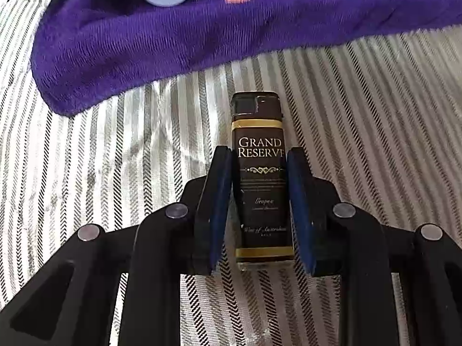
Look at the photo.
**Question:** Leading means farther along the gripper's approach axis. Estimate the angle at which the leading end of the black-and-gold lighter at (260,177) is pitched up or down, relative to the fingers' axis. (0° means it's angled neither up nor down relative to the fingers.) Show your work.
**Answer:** Ends: upper (256,91); lower (264,263)
Axis, lower to upper (right, down, forward): [-0.01, -0.97, 0.23]
Fingers: [0.08, -0.55, 0.83]
Result: 43 deg up

